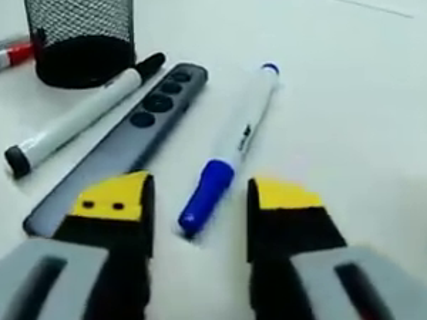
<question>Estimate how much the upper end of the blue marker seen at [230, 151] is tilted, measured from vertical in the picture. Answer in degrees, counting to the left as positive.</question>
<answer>-27</answer>
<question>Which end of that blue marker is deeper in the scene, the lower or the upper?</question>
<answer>upper</answer>
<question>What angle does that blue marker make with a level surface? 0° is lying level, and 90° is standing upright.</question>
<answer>0°</answer>
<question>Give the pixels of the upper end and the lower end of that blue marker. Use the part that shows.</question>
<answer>[271, 64] and [185, 235]</answer>
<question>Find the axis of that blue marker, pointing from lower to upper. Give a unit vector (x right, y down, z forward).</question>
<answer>(0.36, -0.67, 0.64)</answer>
